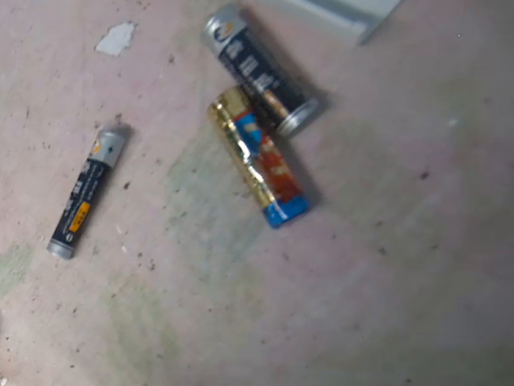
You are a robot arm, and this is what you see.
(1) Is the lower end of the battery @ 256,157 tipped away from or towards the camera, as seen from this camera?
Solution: towards
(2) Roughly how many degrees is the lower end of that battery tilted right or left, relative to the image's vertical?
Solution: 31° right
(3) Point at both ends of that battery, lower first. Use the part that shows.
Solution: 292,219 and 219,96
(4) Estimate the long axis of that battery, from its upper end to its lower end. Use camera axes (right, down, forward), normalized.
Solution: [0.51, 0.84, -0.20]
